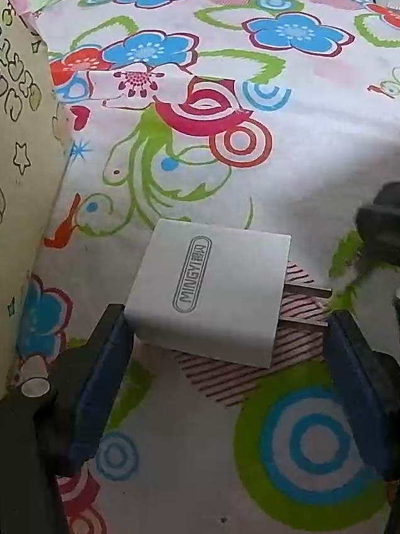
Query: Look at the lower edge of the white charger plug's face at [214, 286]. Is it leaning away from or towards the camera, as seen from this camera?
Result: Towards
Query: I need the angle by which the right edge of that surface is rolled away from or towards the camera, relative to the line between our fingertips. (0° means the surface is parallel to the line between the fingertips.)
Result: Towards by 4 deg
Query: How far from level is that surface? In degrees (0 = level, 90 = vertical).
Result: 1 deg
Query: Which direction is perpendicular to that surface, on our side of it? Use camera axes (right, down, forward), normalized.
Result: (-0.11, -0.52, -0.84)
